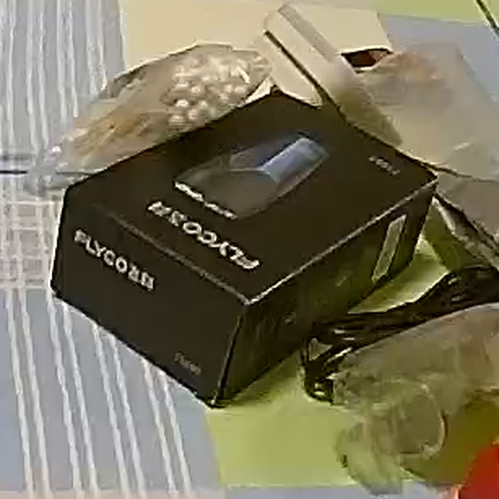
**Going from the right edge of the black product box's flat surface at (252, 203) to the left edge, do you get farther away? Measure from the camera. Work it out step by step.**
Normal (right, down, forward): x=0.21, y=-0.79, z=-0.58
Result: Nope.

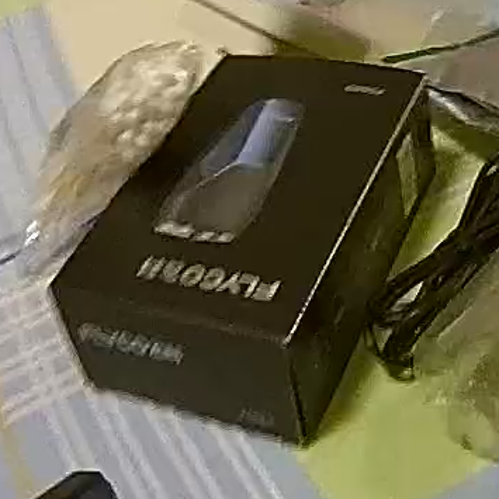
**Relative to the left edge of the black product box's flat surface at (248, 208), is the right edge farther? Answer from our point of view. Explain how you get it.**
Normal (right, down, forward): x=-0.18, y=-0.71, z=-0.68
Result: Nope.

